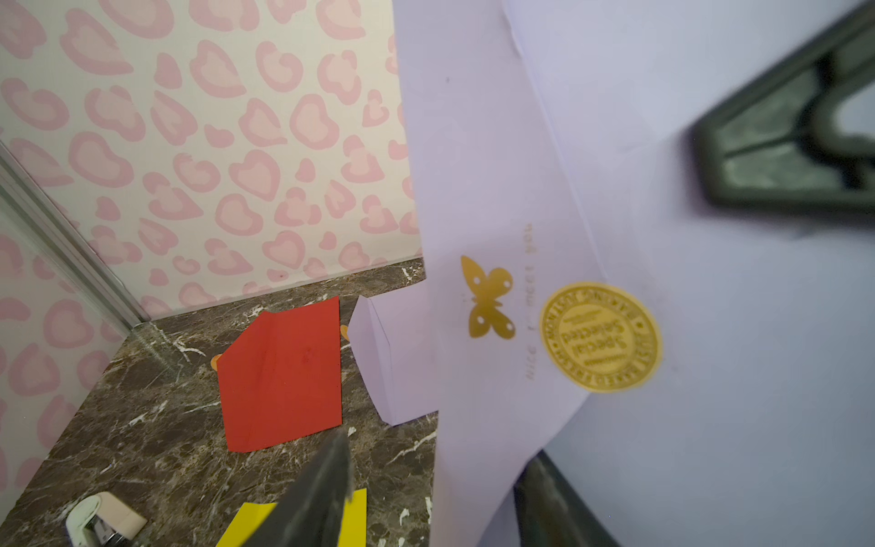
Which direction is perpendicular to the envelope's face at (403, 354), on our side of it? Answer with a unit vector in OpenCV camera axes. x=-0.08, y=-0.78, z=-0.62
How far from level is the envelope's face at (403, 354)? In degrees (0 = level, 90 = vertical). 0 degrees
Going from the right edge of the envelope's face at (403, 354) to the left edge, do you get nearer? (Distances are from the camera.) no
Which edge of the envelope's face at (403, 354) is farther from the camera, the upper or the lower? upper
